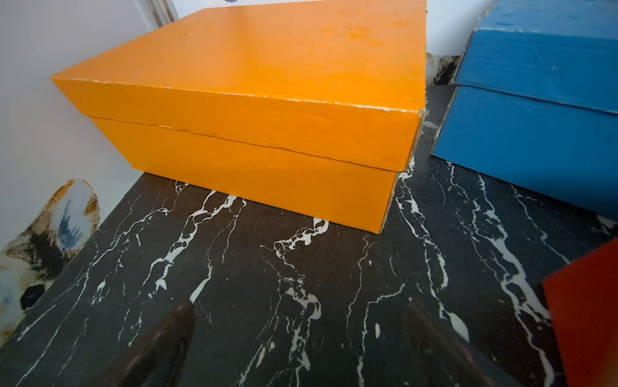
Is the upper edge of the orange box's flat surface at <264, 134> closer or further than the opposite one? closer
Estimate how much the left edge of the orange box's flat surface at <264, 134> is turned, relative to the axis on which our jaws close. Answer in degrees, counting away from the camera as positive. 21
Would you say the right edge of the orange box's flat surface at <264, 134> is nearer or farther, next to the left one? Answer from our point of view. nearer
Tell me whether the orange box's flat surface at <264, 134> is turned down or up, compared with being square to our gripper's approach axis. down
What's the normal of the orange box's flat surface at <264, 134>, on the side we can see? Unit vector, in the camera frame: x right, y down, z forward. [-0.34, 0.74, -0.58]
